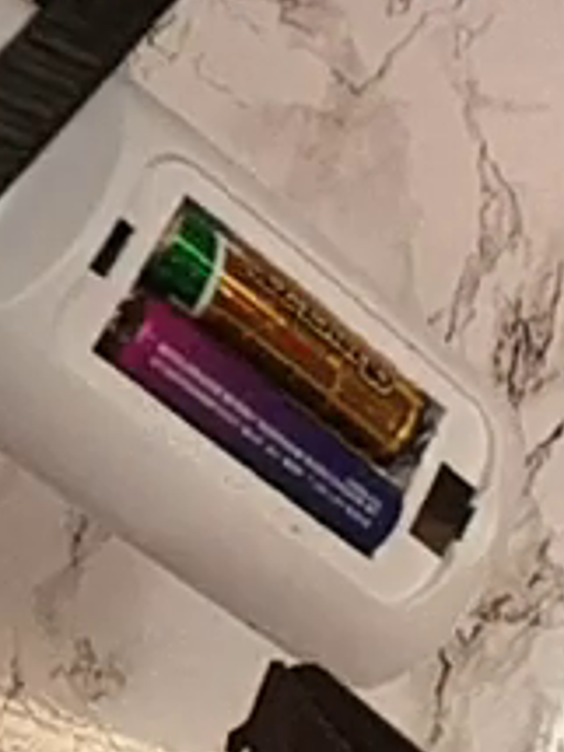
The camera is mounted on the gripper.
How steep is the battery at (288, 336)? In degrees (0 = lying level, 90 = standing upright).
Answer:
33 degrees
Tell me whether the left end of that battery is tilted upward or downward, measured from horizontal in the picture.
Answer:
upward
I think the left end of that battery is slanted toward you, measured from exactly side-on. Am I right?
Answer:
yes
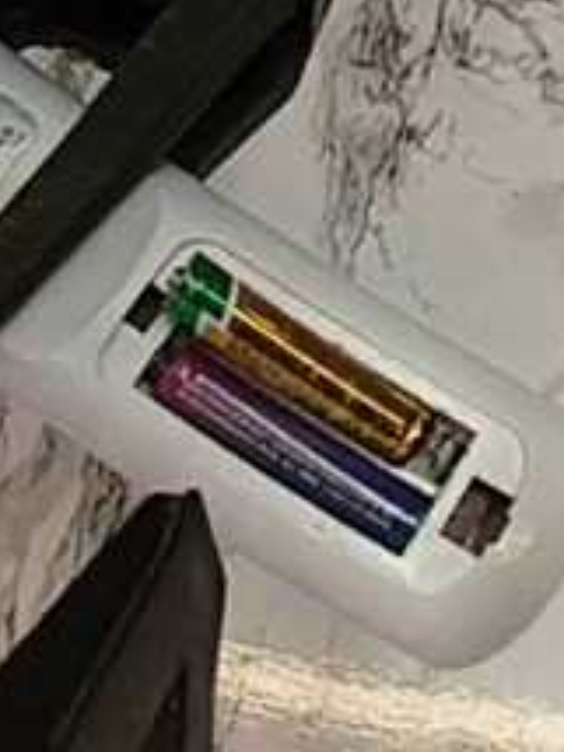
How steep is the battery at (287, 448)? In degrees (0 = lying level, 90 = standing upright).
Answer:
25 degrees
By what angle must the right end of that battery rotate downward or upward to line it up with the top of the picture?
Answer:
turn it 33 degrees upward
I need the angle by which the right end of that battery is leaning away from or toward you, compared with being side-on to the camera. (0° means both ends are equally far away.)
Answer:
0 degrees
